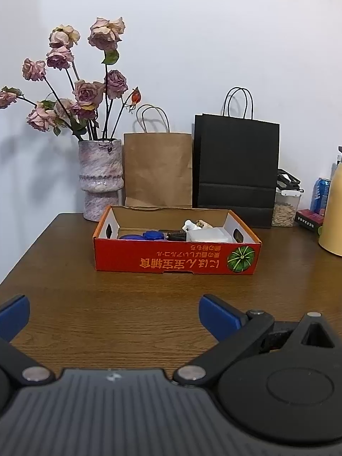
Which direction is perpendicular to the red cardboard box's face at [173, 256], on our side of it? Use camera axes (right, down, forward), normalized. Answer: x=0.09, y=0.40, z=-0.91
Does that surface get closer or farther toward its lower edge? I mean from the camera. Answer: Farther.
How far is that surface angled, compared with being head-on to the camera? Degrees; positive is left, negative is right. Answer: -6
